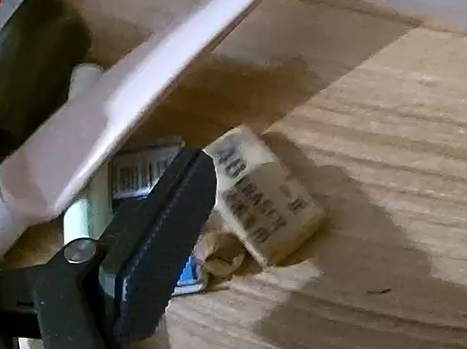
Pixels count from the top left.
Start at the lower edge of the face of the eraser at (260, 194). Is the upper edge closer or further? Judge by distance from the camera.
Further.
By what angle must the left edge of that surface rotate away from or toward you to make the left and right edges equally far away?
Turn it 11° toward me.
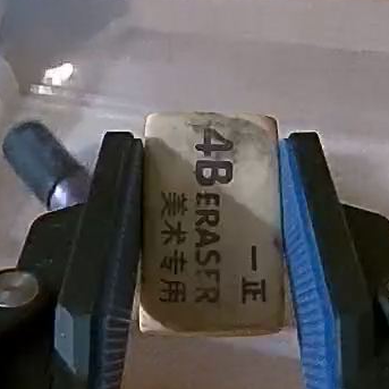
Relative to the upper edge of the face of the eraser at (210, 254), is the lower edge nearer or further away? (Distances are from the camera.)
Nearer.
